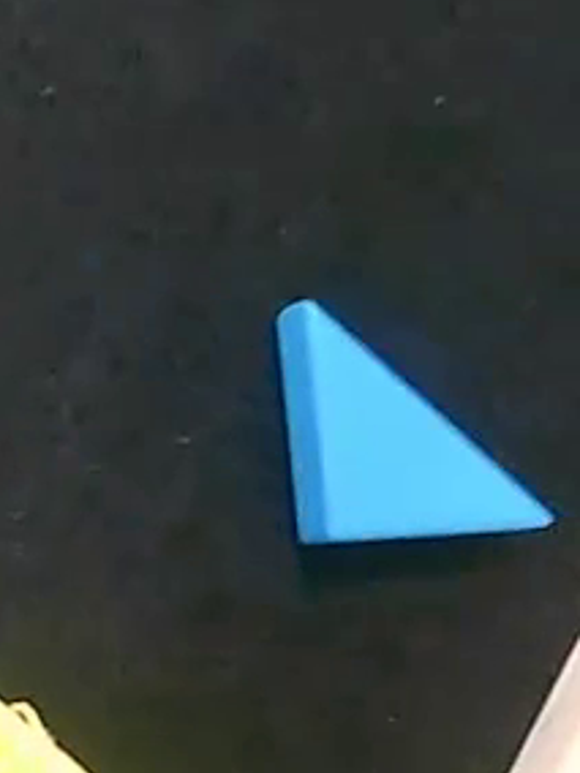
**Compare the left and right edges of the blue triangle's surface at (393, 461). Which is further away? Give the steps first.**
Normal (right, down, forward): [0.48, -0.15, -0.87]
Result: Right

